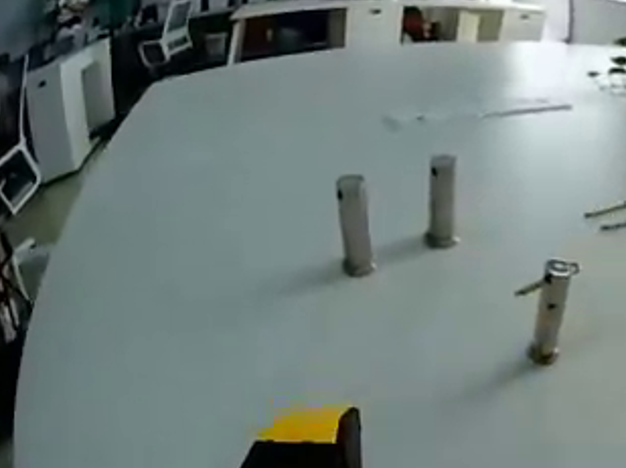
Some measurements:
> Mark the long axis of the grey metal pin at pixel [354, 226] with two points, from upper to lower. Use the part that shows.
[350, 176] and [360, 276]
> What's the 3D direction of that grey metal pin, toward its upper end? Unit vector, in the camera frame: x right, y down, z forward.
[-0.14, -0.84, -0.52]
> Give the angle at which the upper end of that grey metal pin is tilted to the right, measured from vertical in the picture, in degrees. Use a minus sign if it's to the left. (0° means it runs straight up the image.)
-6
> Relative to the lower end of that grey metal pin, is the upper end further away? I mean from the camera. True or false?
False.
